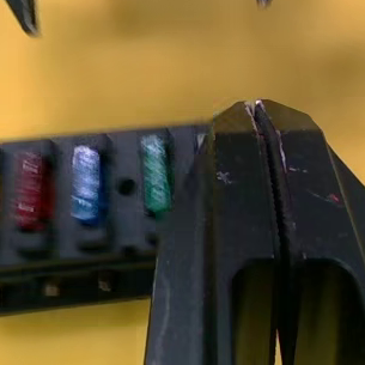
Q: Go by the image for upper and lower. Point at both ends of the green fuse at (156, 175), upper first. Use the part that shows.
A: (153, 135) and (160, 217)
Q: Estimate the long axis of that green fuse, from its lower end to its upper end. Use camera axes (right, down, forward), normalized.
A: x=-0.11, y=-0.92, z=0.37
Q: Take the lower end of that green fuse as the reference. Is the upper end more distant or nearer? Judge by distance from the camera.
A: More distant
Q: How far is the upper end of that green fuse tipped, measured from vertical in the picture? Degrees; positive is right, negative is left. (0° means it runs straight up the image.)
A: -5
